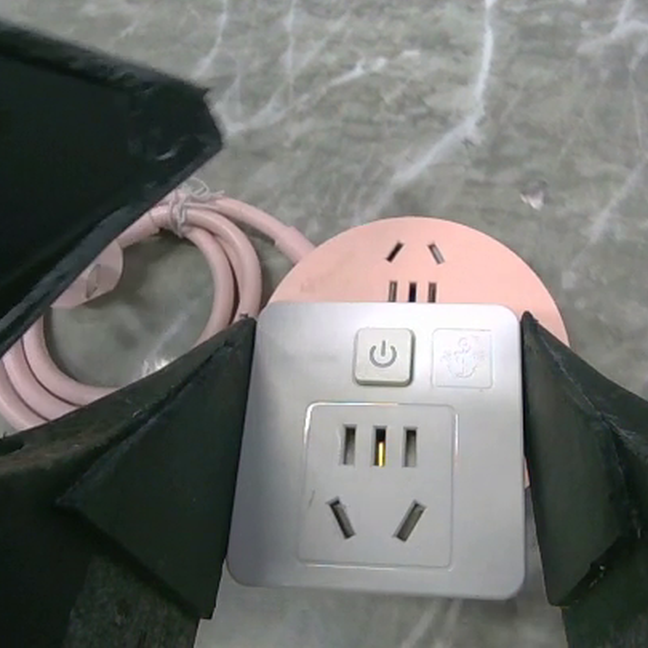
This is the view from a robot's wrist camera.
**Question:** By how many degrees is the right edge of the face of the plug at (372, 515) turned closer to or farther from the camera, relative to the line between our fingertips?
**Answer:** 4 deg farther from the camera

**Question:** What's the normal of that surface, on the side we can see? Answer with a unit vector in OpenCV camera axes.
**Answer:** [-0.06, -0.26, -0.96]

